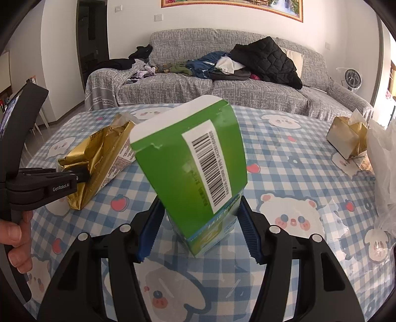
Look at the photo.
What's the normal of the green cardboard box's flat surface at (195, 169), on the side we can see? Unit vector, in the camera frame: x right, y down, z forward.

[0.53, 0.26, -0.81]

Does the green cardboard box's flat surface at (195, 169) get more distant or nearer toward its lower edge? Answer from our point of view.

more distant

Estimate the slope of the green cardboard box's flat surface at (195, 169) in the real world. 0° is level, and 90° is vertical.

70°

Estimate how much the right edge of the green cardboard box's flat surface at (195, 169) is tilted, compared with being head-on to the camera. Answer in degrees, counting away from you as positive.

33

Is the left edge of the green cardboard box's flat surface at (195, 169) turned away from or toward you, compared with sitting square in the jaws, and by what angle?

toward by 33°

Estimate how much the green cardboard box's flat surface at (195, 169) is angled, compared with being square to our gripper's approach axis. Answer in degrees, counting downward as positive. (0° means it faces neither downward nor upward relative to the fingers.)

3

